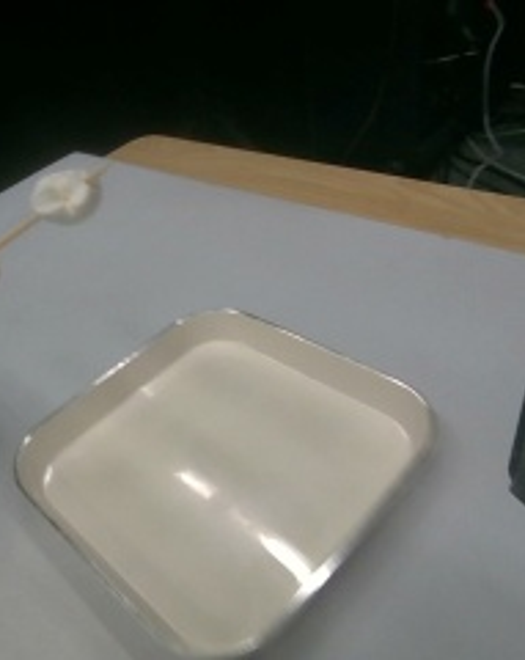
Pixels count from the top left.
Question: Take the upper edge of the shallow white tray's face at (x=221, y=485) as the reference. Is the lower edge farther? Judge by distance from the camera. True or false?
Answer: false

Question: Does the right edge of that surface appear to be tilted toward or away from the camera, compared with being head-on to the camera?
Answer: toward

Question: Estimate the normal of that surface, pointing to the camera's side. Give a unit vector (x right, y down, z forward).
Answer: [-0.12, -0.75, -0.65]

